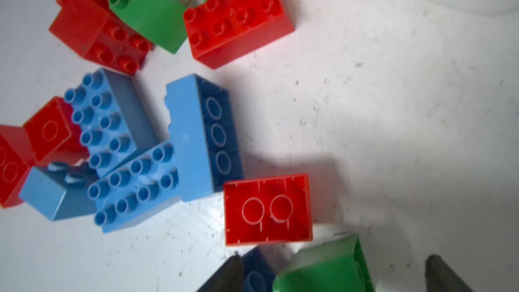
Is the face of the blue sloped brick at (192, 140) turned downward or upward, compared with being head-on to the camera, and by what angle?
7° upward
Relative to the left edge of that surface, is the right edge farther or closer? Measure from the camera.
closer
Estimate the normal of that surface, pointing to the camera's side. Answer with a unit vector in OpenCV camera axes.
x=-0.47, y=-0.07, z=-0.88
